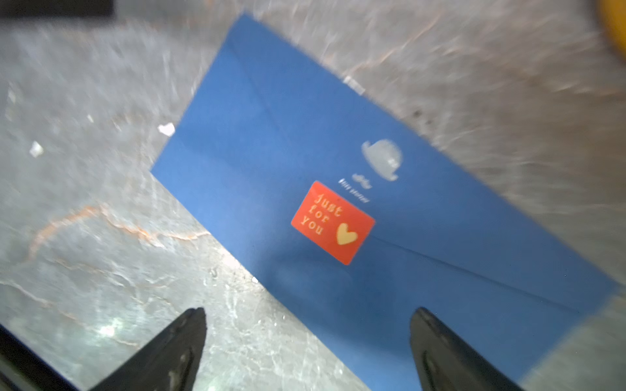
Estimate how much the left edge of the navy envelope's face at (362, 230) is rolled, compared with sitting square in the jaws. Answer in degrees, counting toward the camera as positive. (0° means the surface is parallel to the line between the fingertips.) -12
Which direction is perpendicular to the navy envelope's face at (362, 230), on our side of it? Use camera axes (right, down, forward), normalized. (-0.18, 0.01, -0.98)
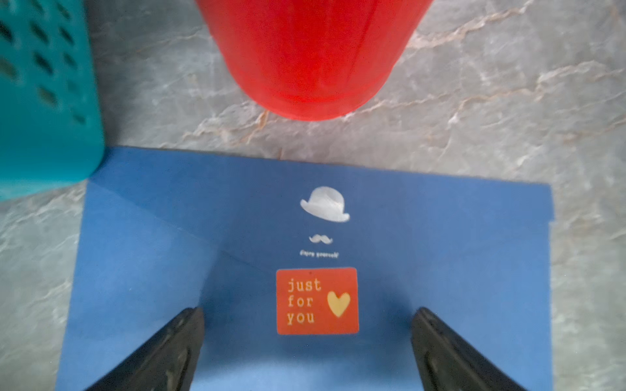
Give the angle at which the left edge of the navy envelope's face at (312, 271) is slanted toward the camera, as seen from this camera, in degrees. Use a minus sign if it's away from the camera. 4
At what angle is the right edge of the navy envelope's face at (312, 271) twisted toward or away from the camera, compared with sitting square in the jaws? away from the camera by 2 degrees
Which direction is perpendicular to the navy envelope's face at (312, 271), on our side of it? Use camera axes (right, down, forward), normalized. (0.06, -0.08, -1.00)
